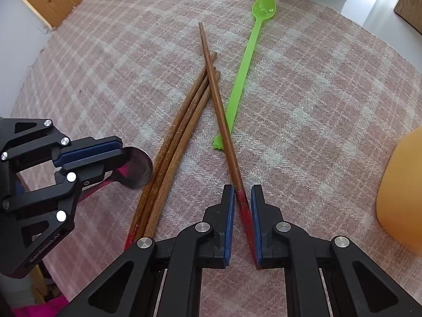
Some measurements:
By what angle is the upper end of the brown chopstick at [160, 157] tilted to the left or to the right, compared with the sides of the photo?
To the right by 23°.
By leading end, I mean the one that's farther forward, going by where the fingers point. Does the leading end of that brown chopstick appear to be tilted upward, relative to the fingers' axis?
Yes.
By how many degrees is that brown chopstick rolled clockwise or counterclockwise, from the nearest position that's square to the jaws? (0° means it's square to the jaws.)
Clockwise by 25°.
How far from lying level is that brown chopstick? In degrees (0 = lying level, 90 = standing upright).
1°.
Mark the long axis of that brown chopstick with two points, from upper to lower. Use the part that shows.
[206, 68] and [127, 250]
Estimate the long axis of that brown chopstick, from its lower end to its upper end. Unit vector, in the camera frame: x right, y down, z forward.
[0.41, -0.91, 0.04]
